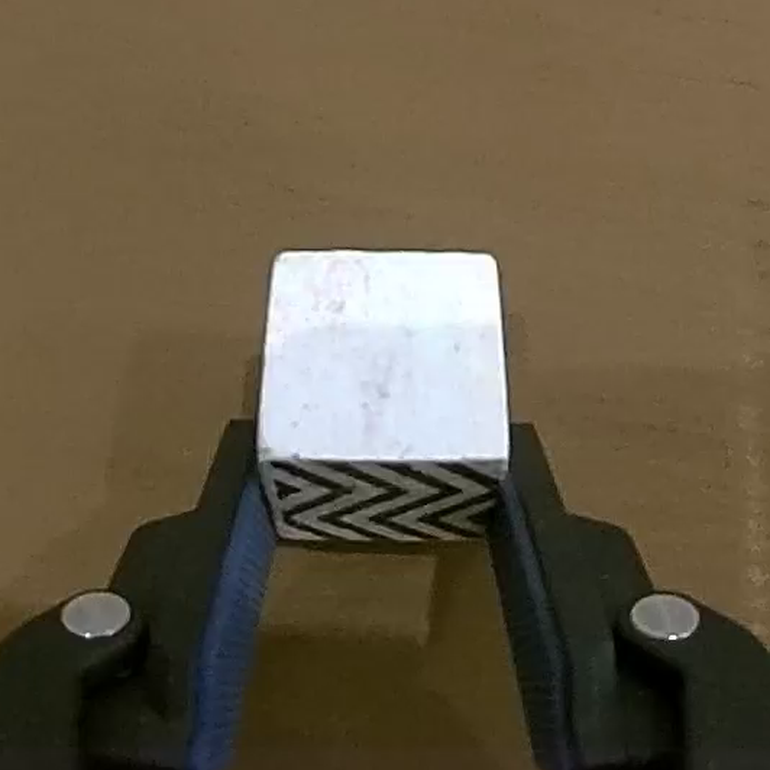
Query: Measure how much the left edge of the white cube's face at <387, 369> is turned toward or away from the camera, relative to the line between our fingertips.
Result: Toward the camera by 1 degree.
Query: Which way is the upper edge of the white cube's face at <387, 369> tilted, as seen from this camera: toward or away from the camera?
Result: Away from the camera.
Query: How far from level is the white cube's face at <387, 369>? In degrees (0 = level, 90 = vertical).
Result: 6 degrees.
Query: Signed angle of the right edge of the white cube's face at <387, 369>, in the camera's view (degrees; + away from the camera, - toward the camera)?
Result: 2
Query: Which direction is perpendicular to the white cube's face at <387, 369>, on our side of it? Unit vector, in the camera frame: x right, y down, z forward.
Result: [0.03, -0.39, -0.92]
